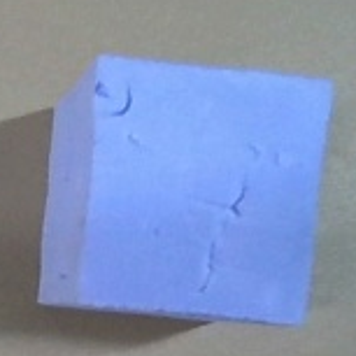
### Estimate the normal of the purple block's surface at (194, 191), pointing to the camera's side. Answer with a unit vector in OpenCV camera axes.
x=0.32, y=-0.16, z=-0.94

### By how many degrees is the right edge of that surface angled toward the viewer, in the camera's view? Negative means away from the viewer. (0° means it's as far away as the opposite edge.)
-20

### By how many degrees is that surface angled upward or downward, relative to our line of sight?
9° upward.

